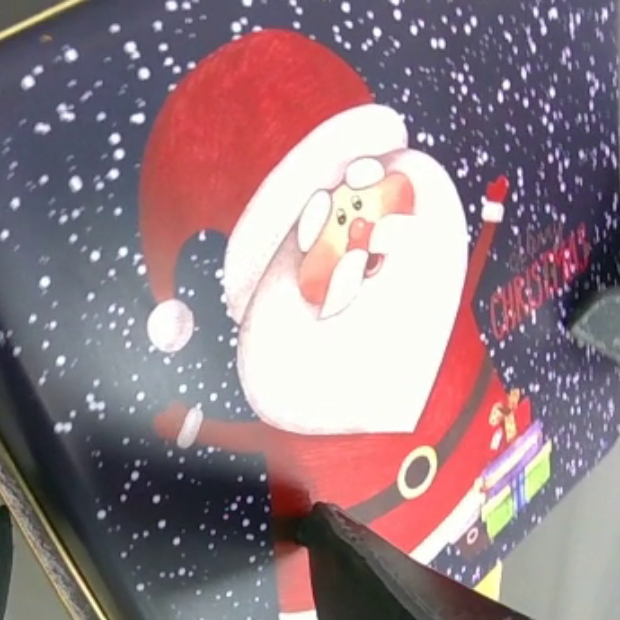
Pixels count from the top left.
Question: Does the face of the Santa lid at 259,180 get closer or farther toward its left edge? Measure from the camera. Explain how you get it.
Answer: Normal (right, down, forward): x=0.68, y=0.11, z=-0.73
Result: closer

